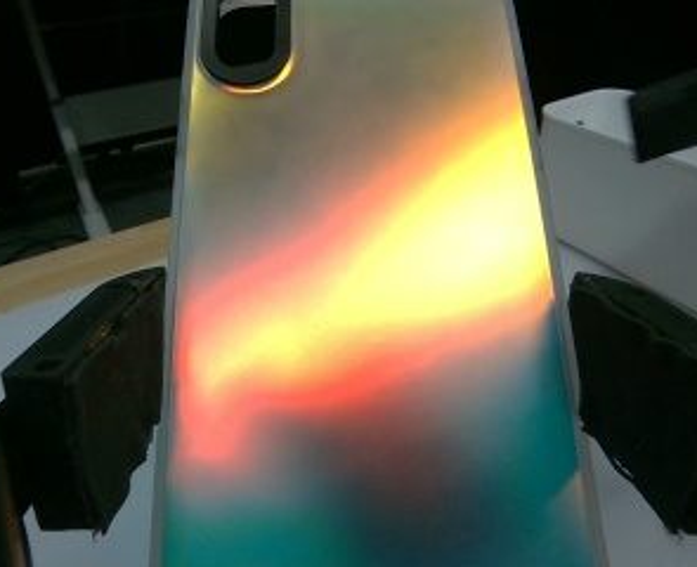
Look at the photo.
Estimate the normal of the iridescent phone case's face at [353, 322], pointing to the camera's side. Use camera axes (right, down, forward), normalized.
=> x=0.06, y=-0.24, z=-0.97
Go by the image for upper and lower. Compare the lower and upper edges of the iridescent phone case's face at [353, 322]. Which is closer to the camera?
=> the lower edge
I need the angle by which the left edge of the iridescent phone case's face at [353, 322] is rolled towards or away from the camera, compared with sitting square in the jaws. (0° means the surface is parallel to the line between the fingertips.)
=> 0 deg
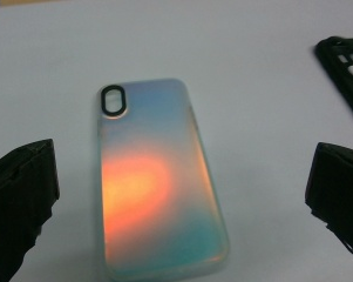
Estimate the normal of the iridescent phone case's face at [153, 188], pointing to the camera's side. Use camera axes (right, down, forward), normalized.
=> x=0.12, y=-0.53, z=-0.84
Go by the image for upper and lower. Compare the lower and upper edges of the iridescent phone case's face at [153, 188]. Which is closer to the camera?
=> the lower edge
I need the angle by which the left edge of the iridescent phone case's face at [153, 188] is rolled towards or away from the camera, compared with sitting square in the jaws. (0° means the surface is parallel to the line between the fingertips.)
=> 4 deg towards the camera
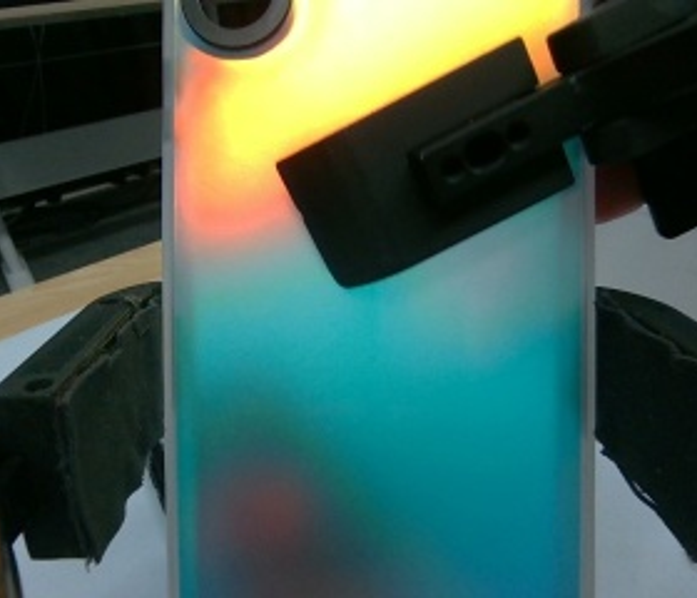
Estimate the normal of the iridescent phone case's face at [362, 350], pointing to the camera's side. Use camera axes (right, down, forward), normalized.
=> x=0.05, y=-0.07, z=-1.00
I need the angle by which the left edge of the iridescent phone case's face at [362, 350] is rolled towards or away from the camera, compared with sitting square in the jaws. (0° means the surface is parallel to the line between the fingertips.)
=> 0 deg
